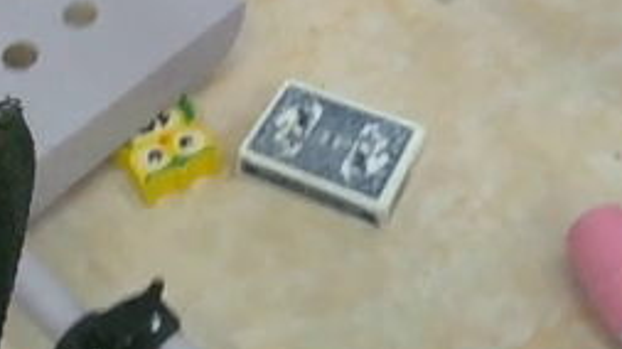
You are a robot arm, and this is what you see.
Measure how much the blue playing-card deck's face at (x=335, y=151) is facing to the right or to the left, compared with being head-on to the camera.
2° right
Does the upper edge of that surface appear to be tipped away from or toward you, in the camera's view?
Away
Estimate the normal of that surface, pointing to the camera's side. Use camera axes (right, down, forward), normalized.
(0.01, -0.61, -0.79)
